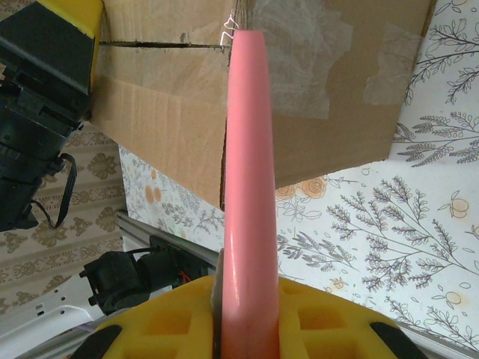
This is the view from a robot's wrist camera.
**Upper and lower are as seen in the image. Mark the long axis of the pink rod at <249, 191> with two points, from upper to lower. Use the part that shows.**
<247, 30> and <250, 358>

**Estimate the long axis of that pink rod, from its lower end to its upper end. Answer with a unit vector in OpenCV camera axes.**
(-0.01, -0.99, 0.15)

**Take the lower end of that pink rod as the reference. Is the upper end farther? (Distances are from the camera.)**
Yes

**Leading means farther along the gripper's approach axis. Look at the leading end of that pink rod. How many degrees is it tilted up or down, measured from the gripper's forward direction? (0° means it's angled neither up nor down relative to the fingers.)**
56 degrees up

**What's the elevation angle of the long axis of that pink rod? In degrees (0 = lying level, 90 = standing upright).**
15 degrees

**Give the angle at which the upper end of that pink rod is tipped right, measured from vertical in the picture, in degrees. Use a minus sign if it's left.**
-1

